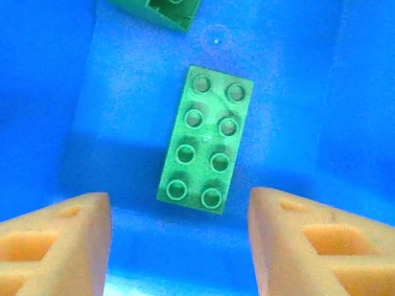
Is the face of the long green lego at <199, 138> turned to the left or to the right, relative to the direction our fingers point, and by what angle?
3 degrees to the right
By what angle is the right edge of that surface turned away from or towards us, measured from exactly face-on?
6 degrees away from us
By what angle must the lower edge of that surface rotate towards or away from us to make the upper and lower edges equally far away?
turn it 7 degrees towards us
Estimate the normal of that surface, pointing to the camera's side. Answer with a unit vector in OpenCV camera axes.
x=0.09, y=0.15, z=-0.98
